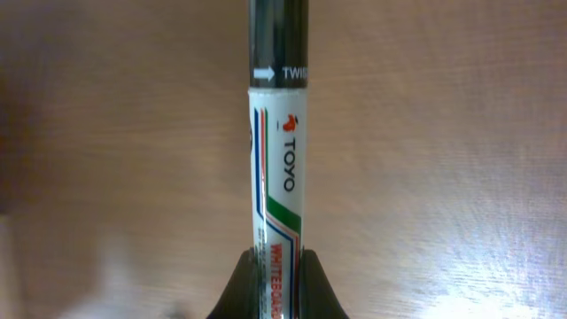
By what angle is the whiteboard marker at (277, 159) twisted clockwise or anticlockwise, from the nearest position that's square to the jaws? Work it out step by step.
Ends: upper (278, 0); lower (276, 318)
Axis, lower to upper (right, down, forward): (0.01, -0.97, -0.25)
Fingers: (0.00, -0.42, 0.91)
Result: 0°.
